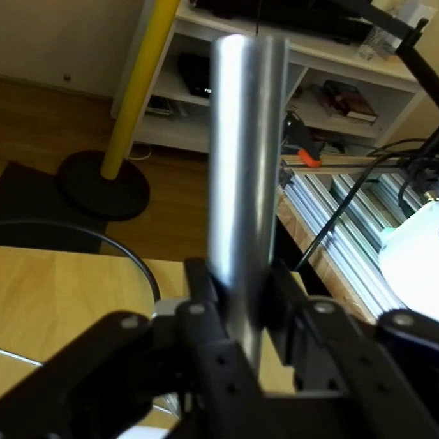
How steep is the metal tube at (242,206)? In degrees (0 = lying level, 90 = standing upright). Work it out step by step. Ends: upper (245,34); lower (240,371)
Axis, lower to upper (right, down, forward): x=-0.01, y=-0.94, z=-0.34
Up: x=0.42, y=-0.64, z=-0.64
Result: 55°
